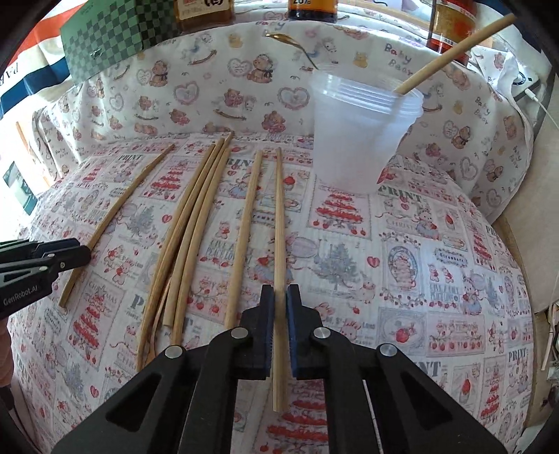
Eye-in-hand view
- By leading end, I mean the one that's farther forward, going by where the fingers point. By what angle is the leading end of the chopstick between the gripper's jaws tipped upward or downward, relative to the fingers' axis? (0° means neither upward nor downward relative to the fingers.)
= 40 degrees up
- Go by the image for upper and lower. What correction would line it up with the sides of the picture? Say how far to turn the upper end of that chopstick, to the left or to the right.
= 0 degrees
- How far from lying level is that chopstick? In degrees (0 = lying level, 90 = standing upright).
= 0 degrees
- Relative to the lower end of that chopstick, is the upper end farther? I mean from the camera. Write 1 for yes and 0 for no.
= 1
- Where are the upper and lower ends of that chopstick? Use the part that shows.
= [279, 148] and [280, 411]
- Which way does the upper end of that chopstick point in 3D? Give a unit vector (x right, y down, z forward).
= x=0.00, y=-0.80, z=0.60
